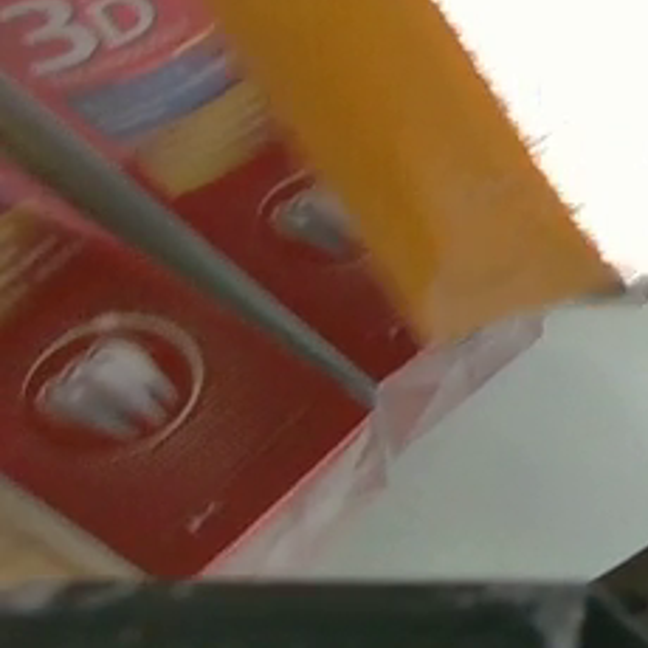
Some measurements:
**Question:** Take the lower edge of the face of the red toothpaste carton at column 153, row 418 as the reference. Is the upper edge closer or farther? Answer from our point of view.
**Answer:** farther

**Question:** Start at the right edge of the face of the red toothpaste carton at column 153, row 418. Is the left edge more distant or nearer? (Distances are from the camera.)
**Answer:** more distant

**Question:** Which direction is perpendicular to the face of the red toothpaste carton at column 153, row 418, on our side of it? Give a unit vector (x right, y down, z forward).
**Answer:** (-0.12, -0.54, -0.83)

